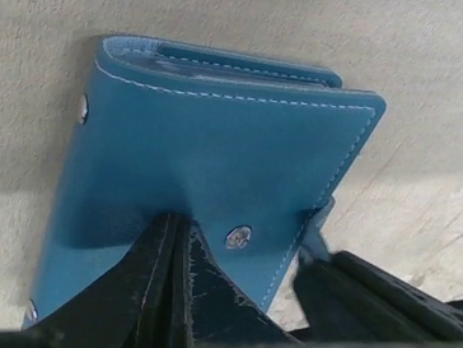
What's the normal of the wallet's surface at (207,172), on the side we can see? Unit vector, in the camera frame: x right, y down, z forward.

(0.27, 0.66, -0.70)

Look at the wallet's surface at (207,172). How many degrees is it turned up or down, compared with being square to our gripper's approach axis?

Up by 9 degrees

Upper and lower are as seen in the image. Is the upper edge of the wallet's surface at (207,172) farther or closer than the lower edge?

Closer

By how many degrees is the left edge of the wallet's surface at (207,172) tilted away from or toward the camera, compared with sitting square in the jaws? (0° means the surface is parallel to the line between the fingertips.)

Toward by 13 degrees

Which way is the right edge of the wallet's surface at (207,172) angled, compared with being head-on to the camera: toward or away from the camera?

Away

